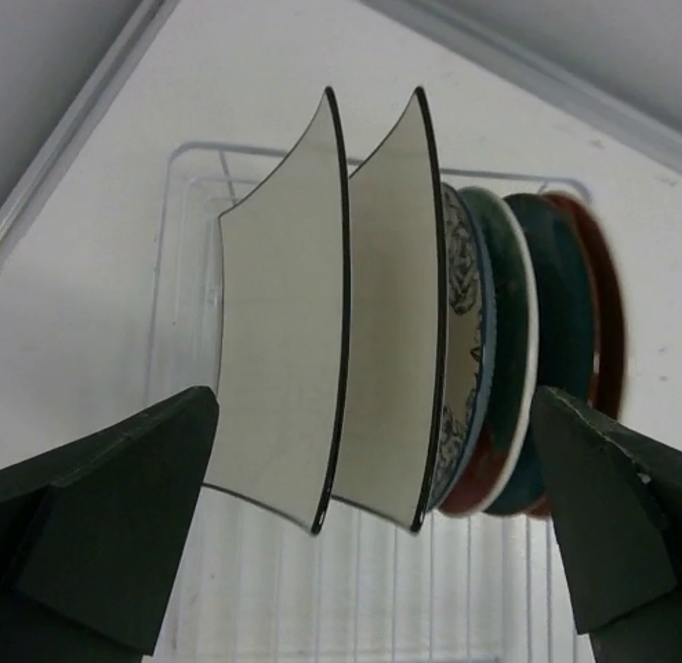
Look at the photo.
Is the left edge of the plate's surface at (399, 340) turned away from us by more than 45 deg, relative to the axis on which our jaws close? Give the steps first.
Normal (right, down, forward): (-0.89, -0.14, -0.44)
Line between the fingertips: (0.99, -0.01, -0.10)
Result: Yes.
